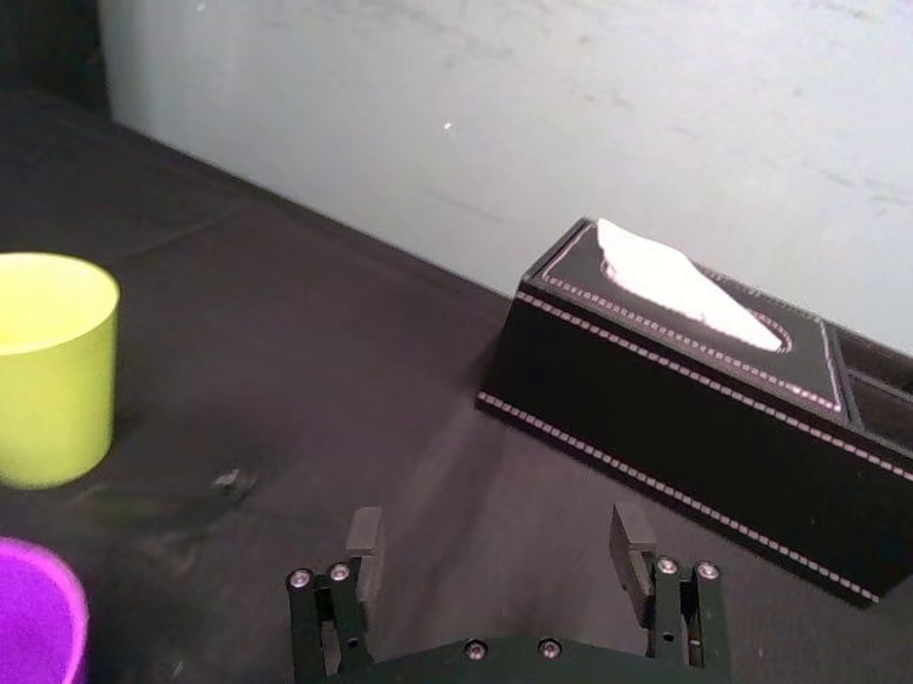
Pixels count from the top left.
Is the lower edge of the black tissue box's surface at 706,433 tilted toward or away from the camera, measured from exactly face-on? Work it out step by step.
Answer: Normal (right, down, forward): x=-0.44, y=0.45, z=-0.78
Result: Away.
